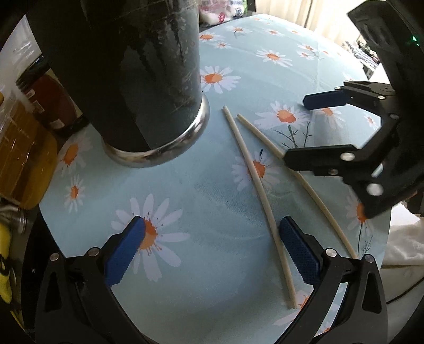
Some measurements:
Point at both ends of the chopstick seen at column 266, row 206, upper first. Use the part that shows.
column 224, row 106 and column 296, row 308

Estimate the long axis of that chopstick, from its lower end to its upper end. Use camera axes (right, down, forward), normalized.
x=-0.28, y=-0.88, z=0.38

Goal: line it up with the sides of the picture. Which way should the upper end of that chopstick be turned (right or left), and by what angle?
Turn it right by 20 degrees

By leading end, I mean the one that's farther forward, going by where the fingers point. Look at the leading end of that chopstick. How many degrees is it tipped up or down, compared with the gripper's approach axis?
Up by 51 degrees

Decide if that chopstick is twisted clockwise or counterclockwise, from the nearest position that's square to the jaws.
Counterclockwise

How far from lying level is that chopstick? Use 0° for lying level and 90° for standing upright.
0 degrees

